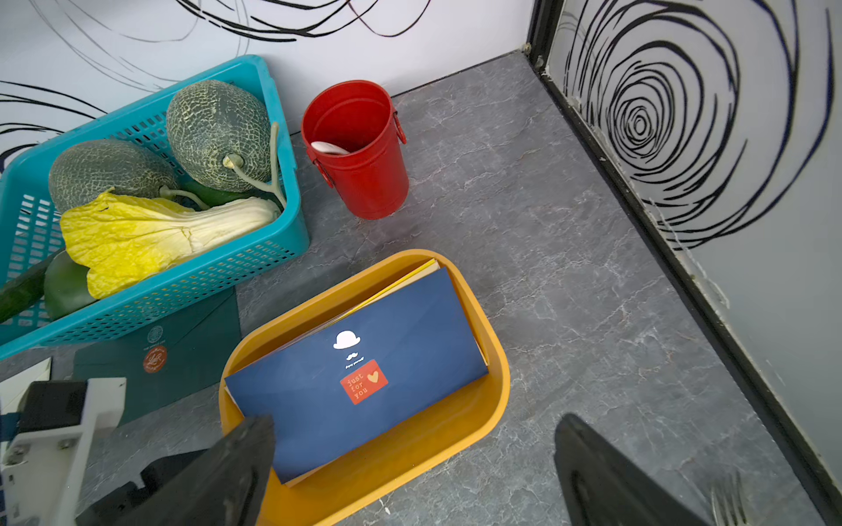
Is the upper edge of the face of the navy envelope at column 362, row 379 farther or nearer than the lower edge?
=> nearer
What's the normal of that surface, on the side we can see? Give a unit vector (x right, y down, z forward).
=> (0.13, 0.10, -0.99)
